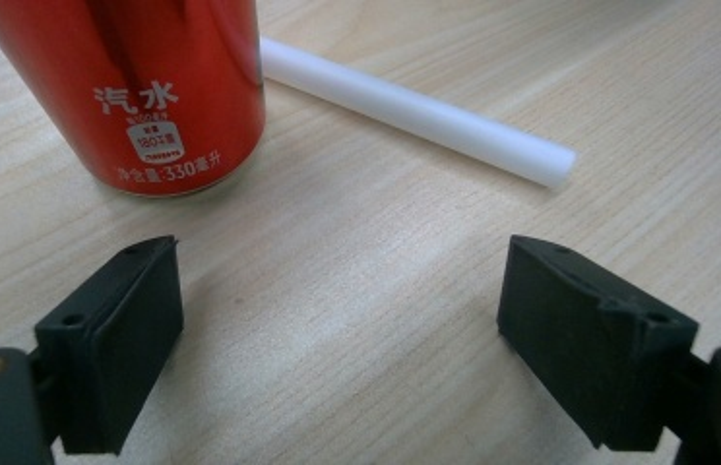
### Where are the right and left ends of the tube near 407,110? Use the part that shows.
570,171 and 256,53

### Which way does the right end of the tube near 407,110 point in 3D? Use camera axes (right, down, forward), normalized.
x=0.90, y=0.41, z=-0.11

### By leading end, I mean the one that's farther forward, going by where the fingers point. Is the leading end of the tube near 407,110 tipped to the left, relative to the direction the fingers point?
Yes.

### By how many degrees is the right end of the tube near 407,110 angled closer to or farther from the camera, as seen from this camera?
8° closer to the camera.

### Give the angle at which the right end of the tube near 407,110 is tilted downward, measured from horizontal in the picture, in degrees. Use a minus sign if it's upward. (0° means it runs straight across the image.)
21

